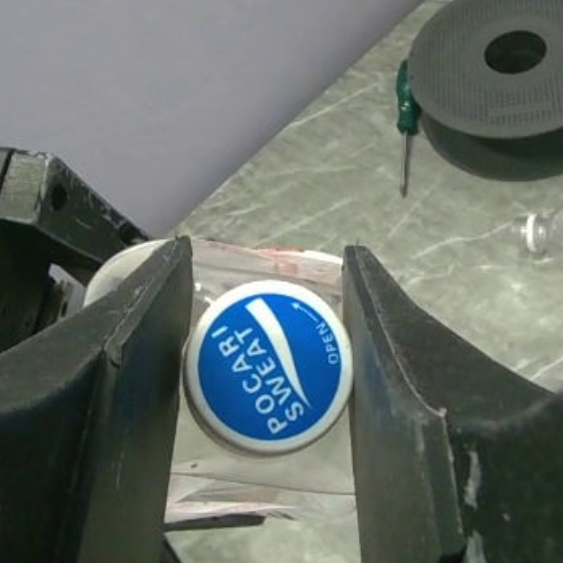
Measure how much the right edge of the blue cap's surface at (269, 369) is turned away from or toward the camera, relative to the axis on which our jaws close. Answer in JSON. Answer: {"direction": "away", "degrees": 2}
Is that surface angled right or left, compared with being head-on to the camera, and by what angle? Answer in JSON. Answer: {"direction": "none", "degrees": 0}
